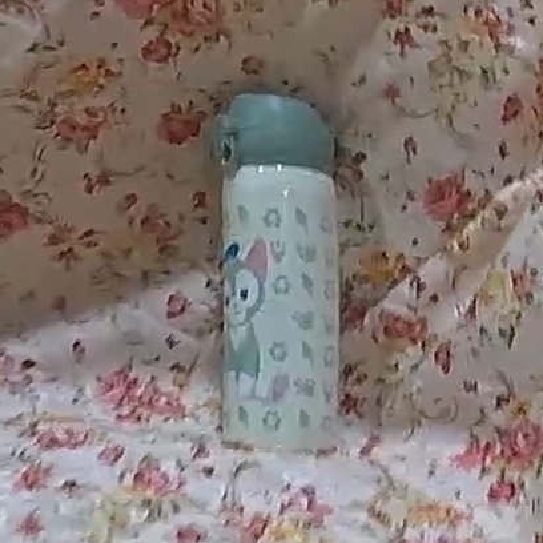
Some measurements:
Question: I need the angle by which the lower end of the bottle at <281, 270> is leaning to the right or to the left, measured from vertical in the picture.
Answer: 2° right

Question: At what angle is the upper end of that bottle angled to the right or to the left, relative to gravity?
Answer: 1° right

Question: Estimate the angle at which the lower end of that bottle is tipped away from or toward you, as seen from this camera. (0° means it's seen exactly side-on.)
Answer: 5° toward

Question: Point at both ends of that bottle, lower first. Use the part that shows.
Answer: <280, 448> and <271, 94>

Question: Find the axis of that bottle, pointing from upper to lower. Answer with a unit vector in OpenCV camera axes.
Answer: [-0.02, 1.00, -0.09]

